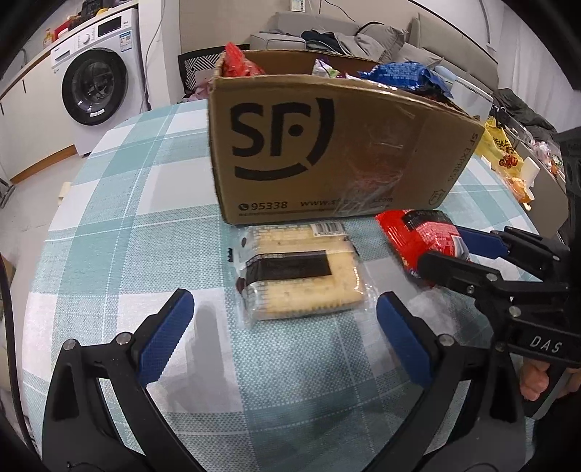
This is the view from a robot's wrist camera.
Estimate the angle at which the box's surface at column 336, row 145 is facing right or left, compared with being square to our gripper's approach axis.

13° right

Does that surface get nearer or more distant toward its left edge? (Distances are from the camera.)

nearer

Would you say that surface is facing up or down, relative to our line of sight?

down

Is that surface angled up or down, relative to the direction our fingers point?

down

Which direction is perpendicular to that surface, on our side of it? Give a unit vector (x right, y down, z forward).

(0.20, 0.79, -0.58)

